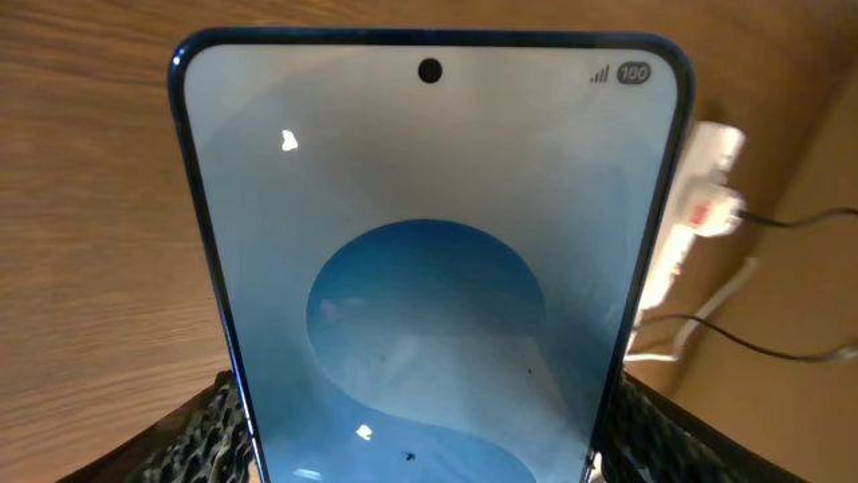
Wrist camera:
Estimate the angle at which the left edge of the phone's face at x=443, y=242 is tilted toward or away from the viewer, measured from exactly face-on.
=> 2° toward
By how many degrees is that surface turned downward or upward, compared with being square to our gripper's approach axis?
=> 3° up
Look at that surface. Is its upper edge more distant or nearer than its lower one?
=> nearer
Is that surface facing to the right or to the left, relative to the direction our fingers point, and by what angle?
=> 0°
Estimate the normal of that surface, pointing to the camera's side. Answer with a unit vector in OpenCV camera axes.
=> (0.00, 0.39, -0.92)
